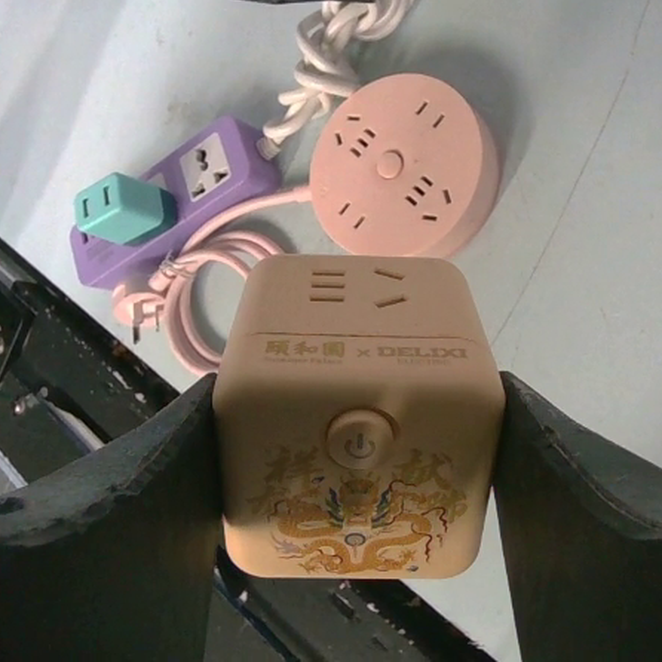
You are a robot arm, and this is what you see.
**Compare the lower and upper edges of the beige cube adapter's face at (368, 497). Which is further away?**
lower

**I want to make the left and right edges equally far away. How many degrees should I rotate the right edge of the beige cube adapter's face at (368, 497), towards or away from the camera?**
turn it towards the camera by 4 deg

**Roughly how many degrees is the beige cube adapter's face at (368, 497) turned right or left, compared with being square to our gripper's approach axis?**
right by 4 deg

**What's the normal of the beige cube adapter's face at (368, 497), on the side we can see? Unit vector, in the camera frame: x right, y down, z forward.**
[0.00, 0.40, -0.92]

